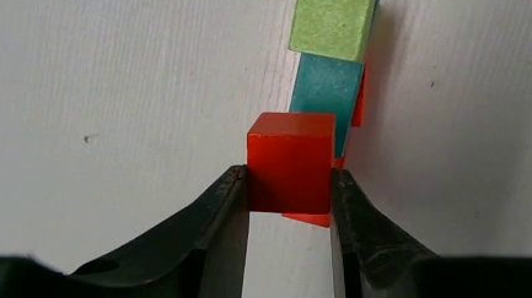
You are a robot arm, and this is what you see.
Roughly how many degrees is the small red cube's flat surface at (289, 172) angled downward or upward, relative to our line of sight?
21 degrees down
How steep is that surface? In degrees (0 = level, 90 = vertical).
11 degrees
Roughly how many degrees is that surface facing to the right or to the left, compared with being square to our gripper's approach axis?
6 degrees left
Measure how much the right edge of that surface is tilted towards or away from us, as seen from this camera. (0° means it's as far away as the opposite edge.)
8 degrees towards
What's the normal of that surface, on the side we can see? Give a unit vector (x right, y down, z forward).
[-0.18, 0.31, -0.93]
